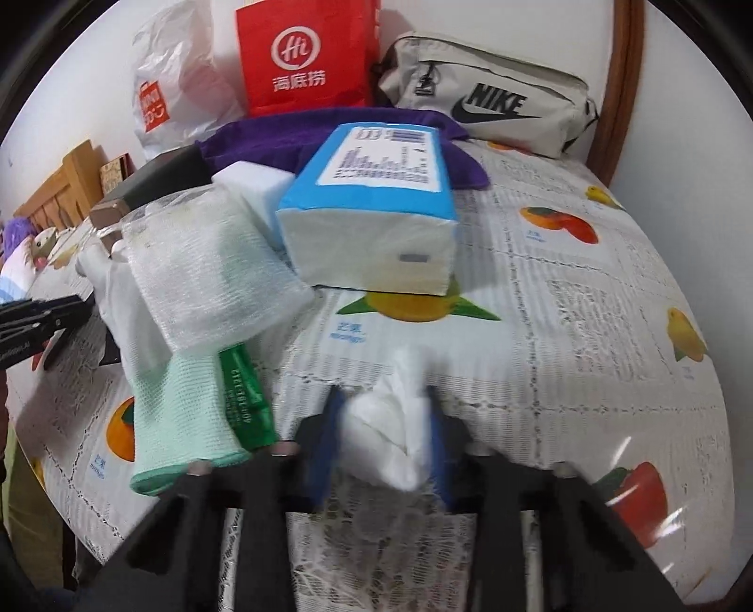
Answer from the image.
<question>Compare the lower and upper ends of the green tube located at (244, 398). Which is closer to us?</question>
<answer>Lower.</answer>
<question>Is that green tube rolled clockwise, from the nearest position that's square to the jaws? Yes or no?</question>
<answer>No.</answer>
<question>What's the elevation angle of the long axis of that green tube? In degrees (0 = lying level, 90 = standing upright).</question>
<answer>8°.</answer>
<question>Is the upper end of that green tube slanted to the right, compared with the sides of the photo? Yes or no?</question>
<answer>No.</answer>
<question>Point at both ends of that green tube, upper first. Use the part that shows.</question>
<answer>(231, 346) and (261, 449)</answer>
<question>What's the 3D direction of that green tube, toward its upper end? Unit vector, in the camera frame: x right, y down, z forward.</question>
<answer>(-0.43, -0.77, 0.47)</answer>
